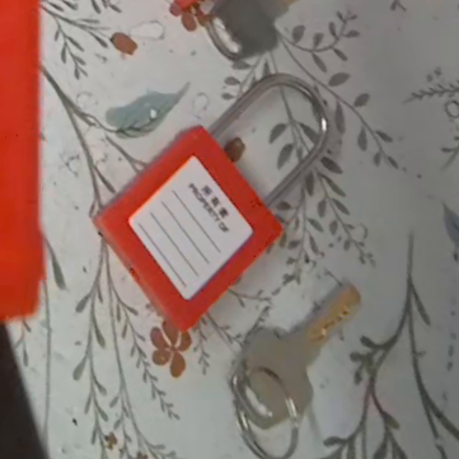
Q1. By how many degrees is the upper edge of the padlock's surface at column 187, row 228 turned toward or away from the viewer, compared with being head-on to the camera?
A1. 0°

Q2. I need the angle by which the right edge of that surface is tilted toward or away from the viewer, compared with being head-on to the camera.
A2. away from the viewer by 16°

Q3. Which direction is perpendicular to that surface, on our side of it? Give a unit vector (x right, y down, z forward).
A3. [0.32, -0.01, -0.95]

